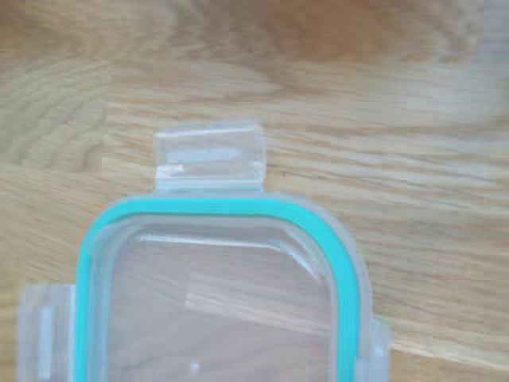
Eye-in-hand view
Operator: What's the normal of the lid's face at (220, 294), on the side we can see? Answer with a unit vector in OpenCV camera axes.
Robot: x=-0.30, y=-0.01, z=-0.95
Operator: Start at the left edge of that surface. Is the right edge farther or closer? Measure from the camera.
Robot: closer
